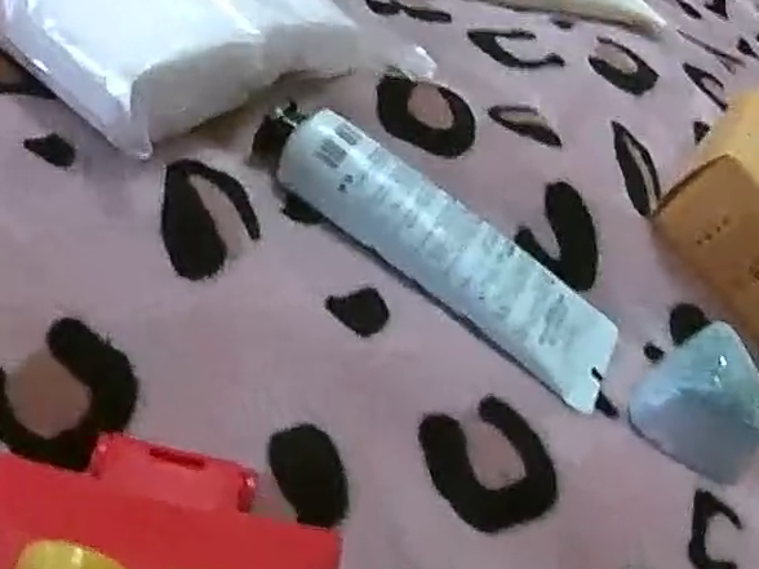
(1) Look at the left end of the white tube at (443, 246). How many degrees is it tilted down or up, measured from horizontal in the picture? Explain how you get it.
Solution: Ends: left (266, 117); right (610, 386)
Result: up by 38°
